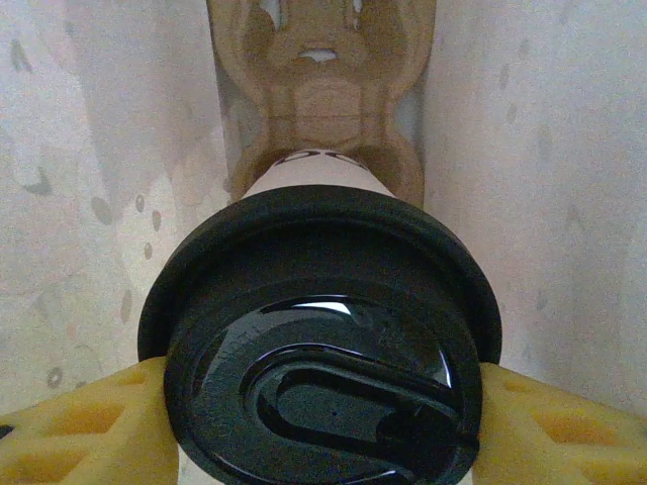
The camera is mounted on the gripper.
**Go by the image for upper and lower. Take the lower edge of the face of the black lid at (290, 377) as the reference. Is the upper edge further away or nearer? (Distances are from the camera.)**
Nearer.

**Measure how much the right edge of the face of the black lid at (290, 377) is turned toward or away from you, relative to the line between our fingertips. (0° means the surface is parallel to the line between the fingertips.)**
Away by 2°.

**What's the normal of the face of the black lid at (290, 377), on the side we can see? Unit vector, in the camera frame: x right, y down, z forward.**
(0.02, 0.39, -0.92)

